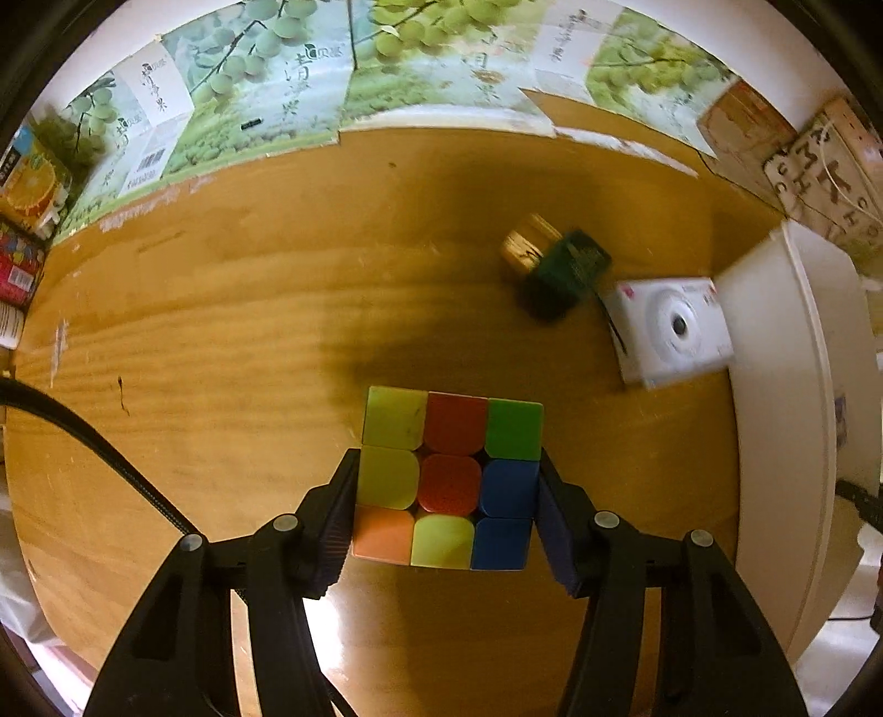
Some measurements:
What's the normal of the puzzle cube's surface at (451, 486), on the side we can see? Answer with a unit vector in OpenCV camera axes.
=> [0.05, -0.24, -0.97]
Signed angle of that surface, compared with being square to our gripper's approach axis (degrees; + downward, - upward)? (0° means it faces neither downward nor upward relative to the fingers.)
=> -27
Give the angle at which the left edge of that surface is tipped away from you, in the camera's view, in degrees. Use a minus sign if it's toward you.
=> -4
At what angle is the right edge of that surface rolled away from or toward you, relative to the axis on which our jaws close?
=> away from me by 2 degrees
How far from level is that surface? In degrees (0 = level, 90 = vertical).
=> 3 degrees
